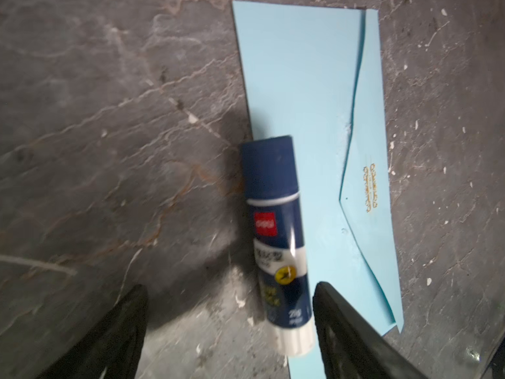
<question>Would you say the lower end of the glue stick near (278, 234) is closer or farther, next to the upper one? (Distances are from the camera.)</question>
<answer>farther</answer>
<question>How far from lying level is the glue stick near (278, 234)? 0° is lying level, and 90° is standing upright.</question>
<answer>1 degree</answer>
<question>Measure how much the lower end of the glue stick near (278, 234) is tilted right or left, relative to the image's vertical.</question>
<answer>7 degrees right</answer>
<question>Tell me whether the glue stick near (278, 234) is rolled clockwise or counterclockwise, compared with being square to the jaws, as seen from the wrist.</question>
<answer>counterclockwise</answer>
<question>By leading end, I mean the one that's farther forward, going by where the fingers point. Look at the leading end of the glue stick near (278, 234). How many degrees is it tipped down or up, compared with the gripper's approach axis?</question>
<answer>71 degrees up</answer>
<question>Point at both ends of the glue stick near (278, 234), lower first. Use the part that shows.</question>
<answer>(292, 356) and (267, 138)</answer>
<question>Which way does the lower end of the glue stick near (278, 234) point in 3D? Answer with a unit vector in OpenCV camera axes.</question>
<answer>(0.13, 0.97, 0.21)</answer>
